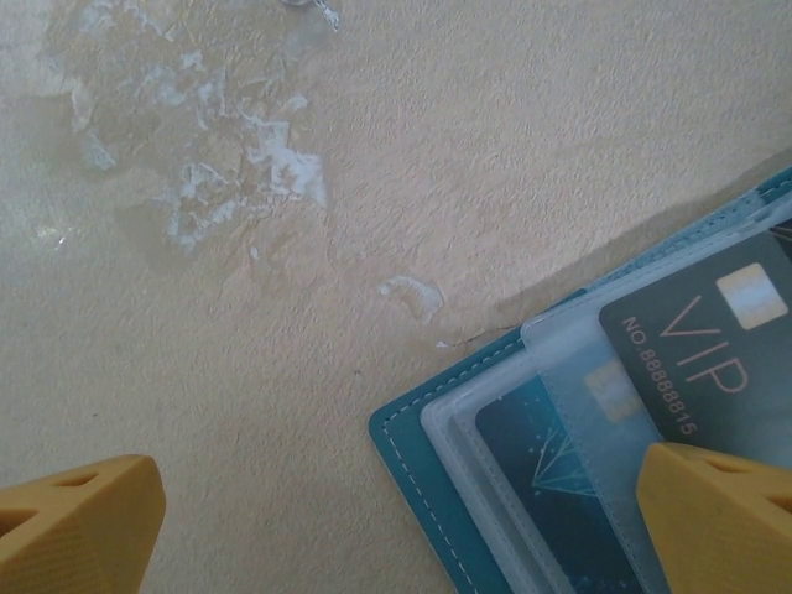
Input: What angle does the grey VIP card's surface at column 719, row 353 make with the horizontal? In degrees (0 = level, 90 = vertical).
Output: 5 deg.
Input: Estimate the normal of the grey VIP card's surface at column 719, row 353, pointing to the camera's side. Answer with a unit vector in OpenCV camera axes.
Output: x=-0.16, y=-0.11, z=-0.98
